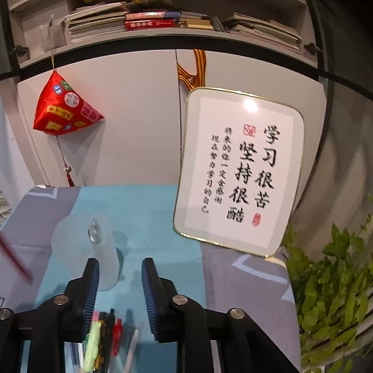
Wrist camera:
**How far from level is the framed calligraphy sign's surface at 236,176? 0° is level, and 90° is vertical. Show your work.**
Normal (right, down, forward): (-0.18, 0.15, -0.97)
Up: (0.08, -0.81, -0.58)
Result: 65°

